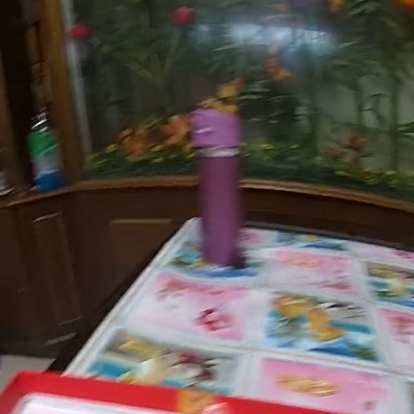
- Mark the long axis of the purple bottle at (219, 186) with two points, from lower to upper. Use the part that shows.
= (220, 265) and (216, 108)
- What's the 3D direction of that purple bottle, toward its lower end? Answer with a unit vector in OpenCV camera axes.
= [0.01, 0.97, 0.24]
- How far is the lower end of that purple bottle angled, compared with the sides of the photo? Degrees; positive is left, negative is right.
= -1
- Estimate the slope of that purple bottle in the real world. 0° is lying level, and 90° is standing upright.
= 87°
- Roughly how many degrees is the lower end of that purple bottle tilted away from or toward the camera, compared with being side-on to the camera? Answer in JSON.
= {"direction": "away", "degrees": 11}
